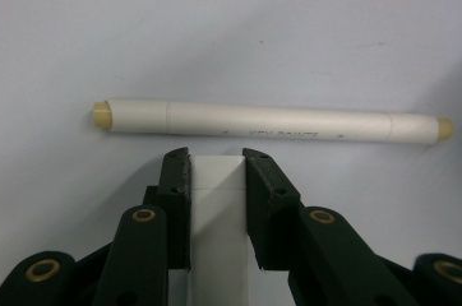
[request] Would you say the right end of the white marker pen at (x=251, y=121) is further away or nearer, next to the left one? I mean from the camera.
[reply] further away
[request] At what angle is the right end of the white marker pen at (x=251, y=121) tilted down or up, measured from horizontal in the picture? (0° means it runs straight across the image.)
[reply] down by 3°
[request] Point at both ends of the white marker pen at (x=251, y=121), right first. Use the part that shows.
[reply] (x=453, y=131) and (x=93, y=114)
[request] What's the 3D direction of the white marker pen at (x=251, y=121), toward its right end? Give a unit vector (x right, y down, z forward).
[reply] (0.98, 0.04, 0.19)
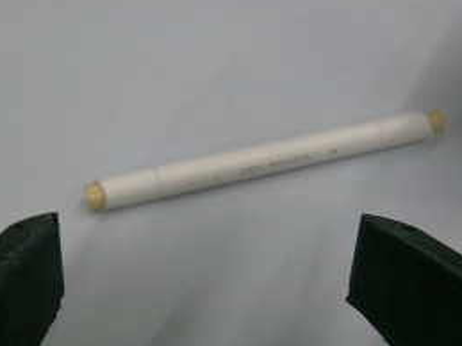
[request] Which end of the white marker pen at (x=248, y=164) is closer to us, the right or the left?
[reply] left
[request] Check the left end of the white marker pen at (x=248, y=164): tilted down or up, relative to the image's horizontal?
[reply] down
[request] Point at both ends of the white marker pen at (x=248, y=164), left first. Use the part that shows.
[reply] (x=84, y=201) and (x=445, y=120)
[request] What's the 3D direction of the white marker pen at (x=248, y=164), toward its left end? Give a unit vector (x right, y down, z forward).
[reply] (-0.96, 0.21, -0.19)
